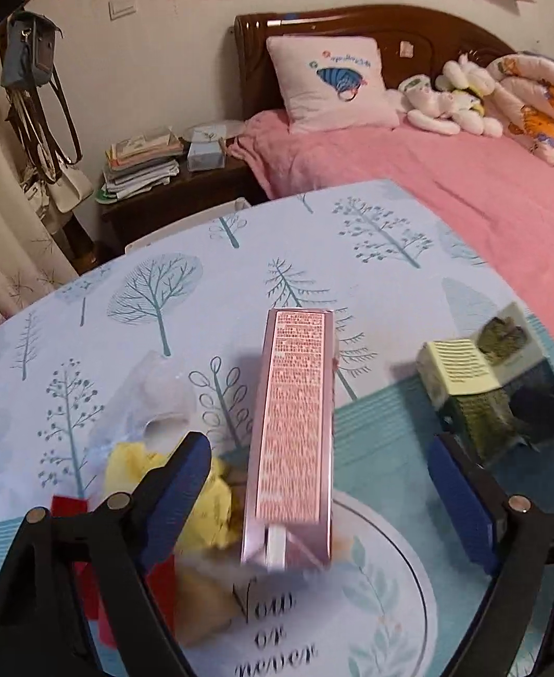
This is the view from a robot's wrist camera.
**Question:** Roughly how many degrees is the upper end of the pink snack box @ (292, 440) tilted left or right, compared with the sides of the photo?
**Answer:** Right by 3°.

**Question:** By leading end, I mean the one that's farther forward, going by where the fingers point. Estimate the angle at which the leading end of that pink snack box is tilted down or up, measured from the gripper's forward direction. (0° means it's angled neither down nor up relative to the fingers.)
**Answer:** Up by 42°.

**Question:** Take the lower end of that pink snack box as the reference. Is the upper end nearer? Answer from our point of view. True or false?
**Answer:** False.

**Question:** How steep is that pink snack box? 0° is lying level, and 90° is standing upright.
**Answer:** 1°.

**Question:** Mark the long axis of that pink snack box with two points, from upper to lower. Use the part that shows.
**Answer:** (300, 307) and (286, 571)

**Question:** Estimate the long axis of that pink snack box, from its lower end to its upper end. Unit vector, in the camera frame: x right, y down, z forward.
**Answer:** x=0.09, y=-0.82, z=0.57

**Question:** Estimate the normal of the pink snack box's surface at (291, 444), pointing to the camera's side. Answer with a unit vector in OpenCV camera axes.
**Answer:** x=-0.11, y=-0.57, z=-0.81

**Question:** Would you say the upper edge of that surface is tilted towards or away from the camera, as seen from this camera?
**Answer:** Away.

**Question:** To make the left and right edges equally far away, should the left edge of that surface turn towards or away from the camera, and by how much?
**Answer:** Turn it towards the camera by 4°.

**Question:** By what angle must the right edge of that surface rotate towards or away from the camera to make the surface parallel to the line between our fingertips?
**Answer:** Turn it away from the camera by 1°.

